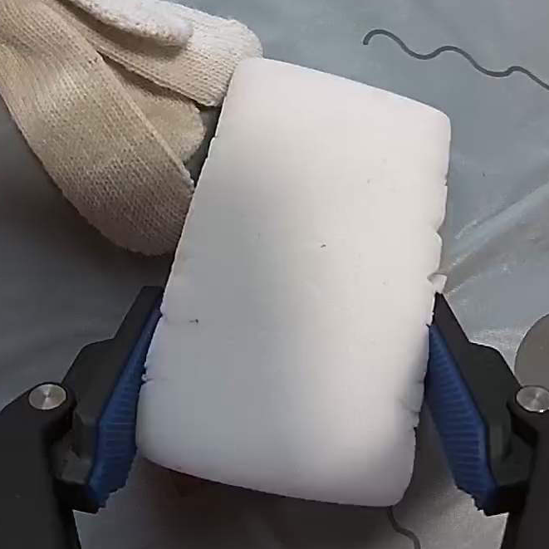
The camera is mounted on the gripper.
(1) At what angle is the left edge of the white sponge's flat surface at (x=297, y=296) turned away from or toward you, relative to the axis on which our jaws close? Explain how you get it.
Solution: Normal (right, down, forward): x=0.03, y=-0.22, z=-0.97
Line between the fingertips: x=1.00, y=0.01, z=-0.02
Result: toward me by 3 degrees
